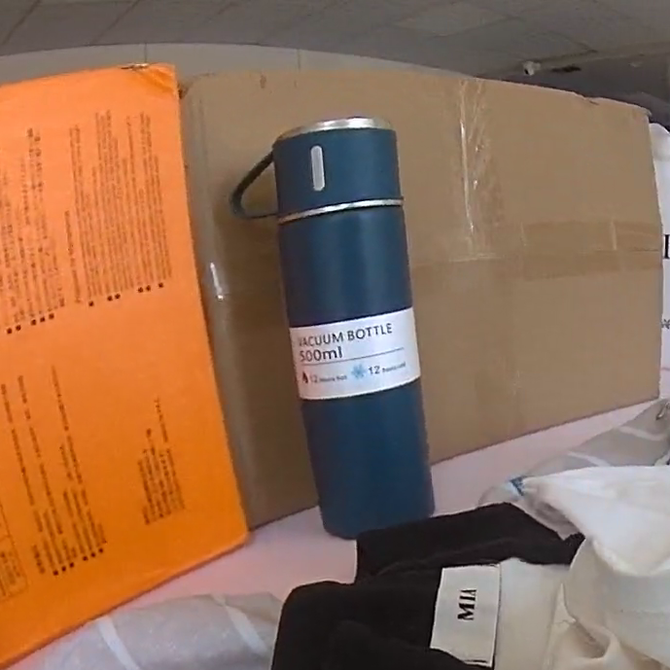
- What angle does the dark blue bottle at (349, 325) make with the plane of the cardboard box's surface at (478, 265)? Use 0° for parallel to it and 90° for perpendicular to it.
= 0 degrees
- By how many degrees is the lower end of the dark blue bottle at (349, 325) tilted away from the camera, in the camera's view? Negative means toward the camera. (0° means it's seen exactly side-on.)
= 5
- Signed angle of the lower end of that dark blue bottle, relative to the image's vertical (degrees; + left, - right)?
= -7
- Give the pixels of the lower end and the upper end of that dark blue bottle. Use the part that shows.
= (381, 532) and (327, 121)
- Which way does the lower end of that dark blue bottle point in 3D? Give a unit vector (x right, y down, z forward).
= [0.16, 0.98, 0.09]
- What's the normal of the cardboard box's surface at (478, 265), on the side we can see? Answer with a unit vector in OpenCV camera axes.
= [0.51, -0.01, -0.86]
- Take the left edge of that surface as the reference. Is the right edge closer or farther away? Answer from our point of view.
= Farther away
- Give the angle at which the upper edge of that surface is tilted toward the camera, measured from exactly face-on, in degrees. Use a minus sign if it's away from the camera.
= -4
